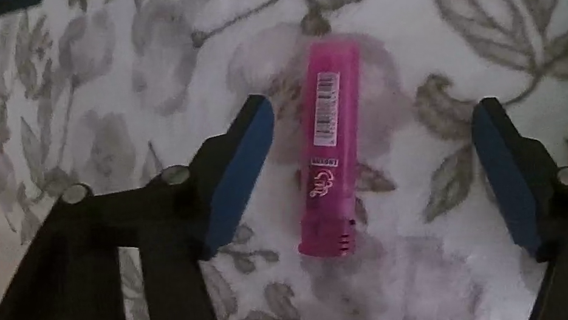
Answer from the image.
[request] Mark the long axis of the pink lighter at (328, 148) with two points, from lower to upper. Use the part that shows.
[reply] (327, 257) and (331, 39)
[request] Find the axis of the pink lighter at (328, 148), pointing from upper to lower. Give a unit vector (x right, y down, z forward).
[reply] (-0.05, 1.00, 0.04)
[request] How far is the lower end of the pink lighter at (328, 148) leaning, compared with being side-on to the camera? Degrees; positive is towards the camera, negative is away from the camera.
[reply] 0
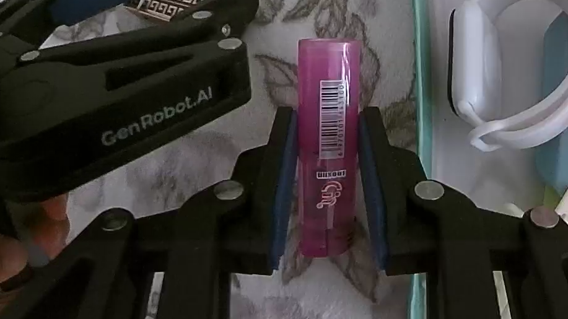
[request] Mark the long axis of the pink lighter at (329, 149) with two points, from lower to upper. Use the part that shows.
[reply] (325, 257) and (332, 39)
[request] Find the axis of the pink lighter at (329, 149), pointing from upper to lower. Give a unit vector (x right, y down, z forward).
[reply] (-0.03, 0.98, 0.22)
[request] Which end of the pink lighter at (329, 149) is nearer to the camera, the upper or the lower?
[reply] upper
